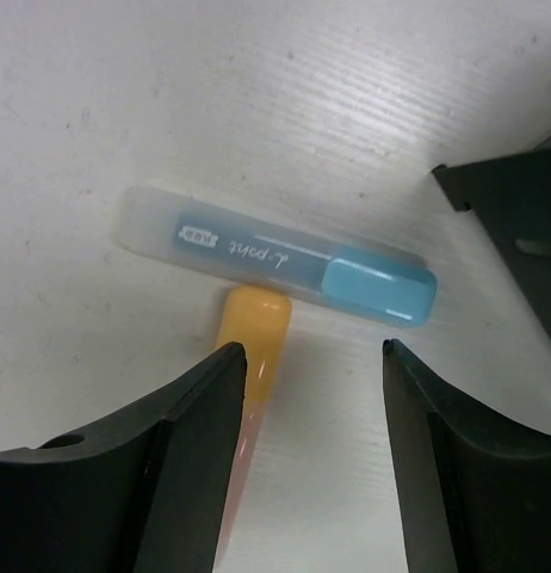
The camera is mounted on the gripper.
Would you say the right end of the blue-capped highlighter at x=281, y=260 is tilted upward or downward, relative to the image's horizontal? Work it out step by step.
Ends: right x=432, y=303; left x=119, y=213
Result: Downward
